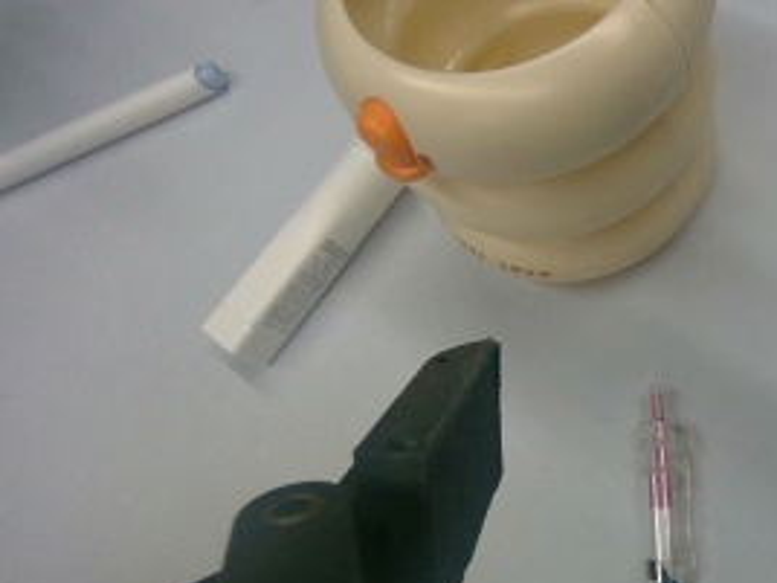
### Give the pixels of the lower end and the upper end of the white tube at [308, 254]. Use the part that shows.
[231, 353] and [381, 160]

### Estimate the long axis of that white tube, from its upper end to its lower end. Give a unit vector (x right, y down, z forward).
(-0.59, 0.81, 0.03)

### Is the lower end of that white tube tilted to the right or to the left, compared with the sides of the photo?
Left

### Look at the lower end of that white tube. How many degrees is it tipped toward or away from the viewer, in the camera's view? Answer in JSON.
{"direction": "away", "degrees": 3}

